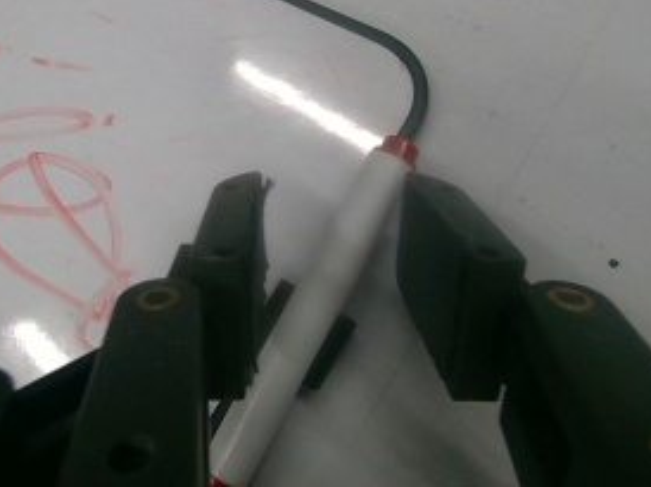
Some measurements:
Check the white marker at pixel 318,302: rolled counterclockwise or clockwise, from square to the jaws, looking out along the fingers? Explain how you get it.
Ends: upper 405,140; lower 223,482
Axis, lower to upper (right, down, forward): [0.47, -0.86, 0.21]
Fingers: [-0.07, -0.38, 0.92]
Result: clockwise
